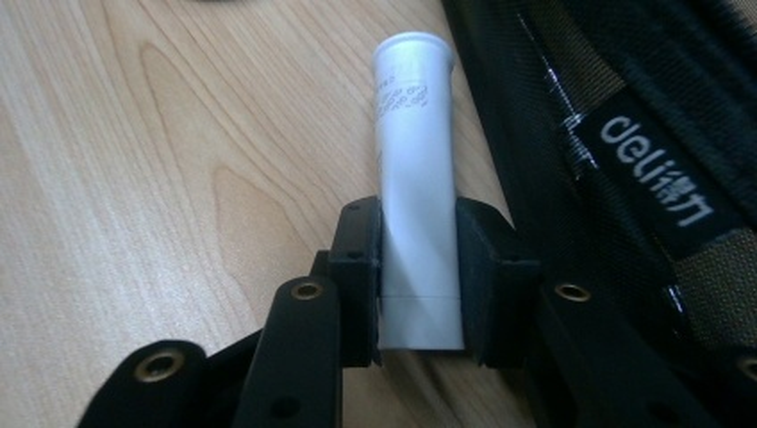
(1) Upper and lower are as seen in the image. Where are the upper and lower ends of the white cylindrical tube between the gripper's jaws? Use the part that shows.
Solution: (412, 32) and (426, 349)
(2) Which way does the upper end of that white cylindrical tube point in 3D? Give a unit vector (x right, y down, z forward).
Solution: [-0.01, -0.96, 0.27]
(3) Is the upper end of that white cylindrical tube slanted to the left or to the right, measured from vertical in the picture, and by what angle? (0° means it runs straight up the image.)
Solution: left by 2 deg
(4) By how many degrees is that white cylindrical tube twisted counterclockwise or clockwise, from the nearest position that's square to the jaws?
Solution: CCW by 1 deg
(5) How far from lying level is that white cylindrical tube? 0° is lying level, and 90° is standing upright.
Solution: 6 deg
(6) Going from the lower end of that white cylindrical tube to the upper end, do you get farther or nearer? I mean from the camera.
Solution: farther
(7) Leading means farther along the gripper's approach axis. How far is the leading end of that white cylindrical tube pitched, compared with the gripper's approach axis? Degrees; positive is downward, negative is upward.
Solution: -56
